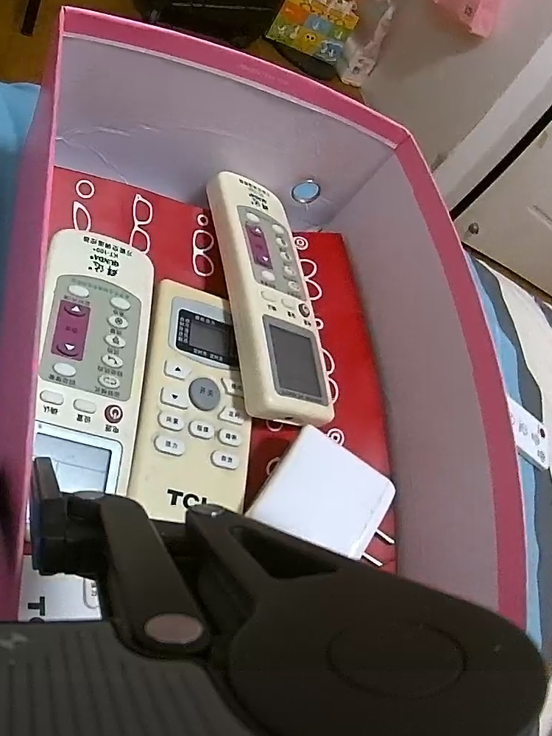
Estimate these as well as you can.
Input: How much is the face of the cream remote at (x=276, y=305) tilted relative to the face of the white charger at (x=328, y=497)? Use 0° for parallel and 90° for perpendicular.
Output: 26°
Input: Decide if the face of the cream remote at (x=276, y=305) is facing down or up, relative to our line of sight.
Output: Up
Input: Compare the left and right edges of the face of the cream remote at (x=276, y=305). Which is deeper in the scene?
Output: Right
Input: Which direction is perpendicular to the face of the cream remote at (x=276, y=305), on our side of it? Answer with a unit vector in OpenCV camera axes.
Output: [0.66, -0.39, -0.64]
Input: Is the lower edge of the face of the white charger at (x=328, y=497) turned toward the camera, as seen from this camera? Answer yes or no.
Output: Yes
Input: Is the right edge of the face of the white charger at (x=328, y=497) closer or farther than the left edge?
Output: Farther
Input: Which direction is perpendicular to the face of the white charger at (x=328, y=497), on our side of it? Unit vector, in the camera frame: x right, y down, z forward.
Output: [0.27, -0.44, -0.85]
